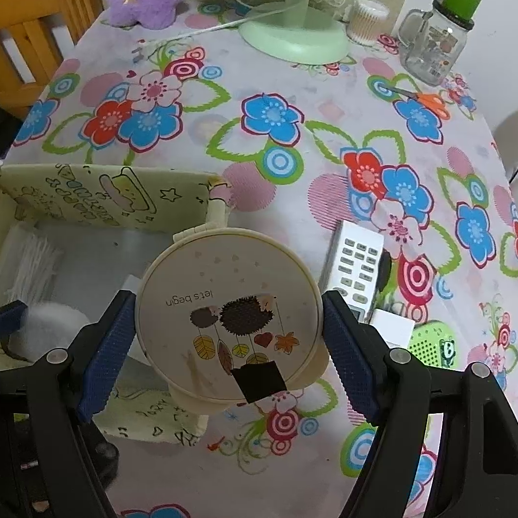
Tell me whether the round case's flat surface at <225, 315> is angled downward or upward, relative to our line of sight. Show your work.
Normal (right, down, forward): [0.06, 0.12, -0.99]
Result: Down
